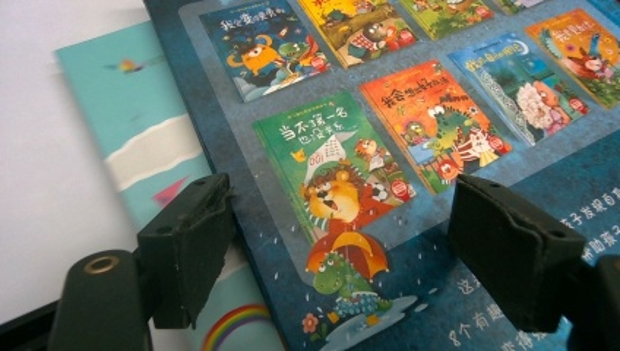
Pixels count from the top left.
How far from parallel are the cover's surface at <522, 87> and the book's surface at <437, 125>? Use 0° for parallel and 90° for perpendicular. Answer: 2°
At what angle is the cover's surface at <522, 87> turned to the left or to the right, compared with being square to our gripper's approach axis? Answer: Right by 7°
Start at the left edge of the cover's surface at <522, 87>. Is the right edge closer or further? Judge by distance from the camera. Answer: Further
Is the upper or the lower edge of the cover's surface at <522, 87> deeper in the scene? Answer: Upper
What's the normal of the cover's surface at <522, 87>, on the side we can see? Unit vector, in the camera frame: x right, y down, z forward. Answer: (0.09, -0.39, -0.91)
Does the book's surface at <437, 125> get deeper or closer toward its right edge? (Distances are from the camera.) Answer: Deeper
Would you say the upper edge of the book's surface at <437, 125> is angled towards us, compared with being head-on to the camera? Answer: No
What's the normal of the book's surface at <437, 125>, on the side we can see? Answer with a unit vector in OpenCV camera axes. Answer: (0.10, -0.43, -0.90)
